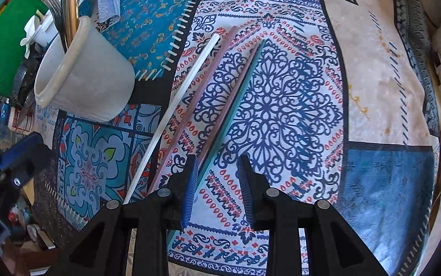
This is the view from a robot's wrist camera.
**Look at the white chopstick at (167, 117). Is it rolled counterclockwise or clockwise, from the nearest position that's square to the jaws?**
clockwise

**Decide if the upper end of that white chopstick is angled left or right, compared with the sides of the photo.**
right

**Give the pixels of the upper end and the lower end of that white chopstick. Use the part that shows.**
(218, 34) and (125, 204)

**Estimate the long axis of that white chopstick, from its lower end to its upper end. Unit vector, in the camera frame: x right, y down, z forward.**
[0.47, -0.88, 0.04]

